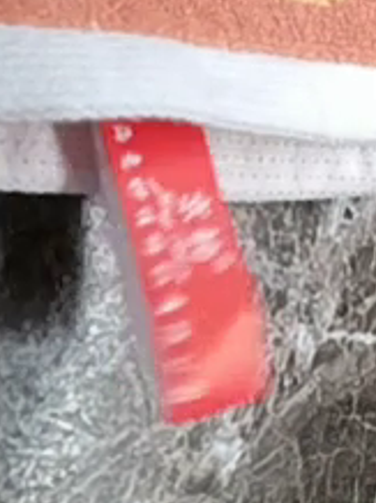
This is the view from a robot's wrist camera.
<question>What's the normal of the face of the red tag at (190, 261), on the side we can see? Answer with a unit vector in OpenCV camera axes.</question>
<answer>[0.27, -0.12, -0.96]</answer>
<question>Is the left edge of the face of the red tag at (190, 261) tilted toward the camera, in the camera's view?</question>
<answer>yes</answer>
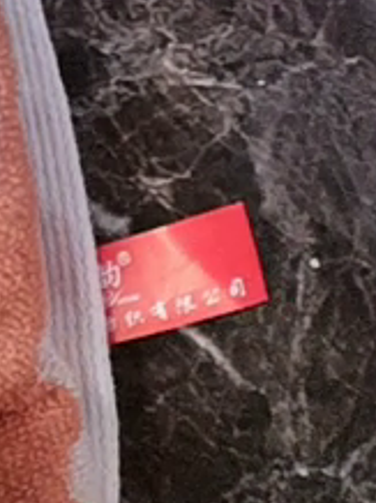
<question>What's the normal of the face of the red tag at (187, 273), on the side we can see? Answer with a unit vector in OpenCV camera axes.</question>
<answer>[0.21, -0.04, -0.98]</answer>
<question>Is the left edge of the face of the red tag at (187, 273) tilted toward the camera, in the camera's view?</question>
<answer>yes</answer>
